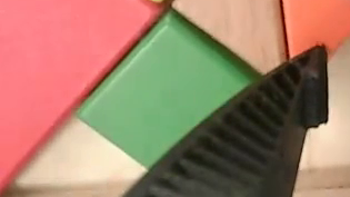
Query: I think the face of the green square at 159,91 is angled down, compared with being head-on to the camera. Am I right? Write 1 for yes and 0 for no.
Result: 1
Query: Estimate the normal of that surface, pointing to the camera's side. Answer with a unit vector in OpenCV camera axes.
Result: x=-0.26, y=0.41, z=-0.87
